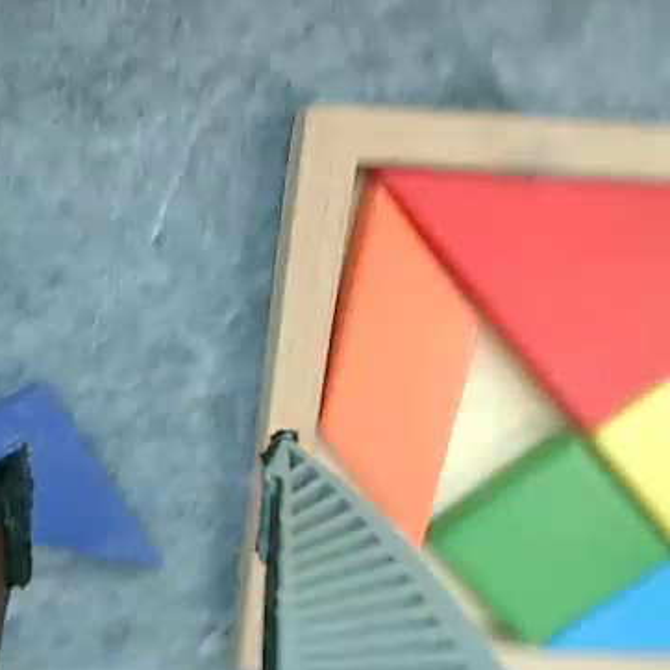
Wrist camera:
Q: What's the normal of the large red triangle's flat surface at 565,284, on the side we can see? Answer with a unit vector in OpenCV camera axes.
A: (0.26, 0.26, -0.93)
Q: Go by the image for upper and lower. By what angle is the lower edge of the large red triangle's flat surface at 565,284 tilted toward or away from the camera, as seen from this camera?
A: 14 degrees away from the camera
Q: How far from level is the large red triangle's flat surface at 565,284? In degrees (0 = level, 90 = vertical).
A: 1 degree
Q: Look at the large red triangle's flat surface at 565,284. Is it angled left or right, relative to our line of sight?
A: Right
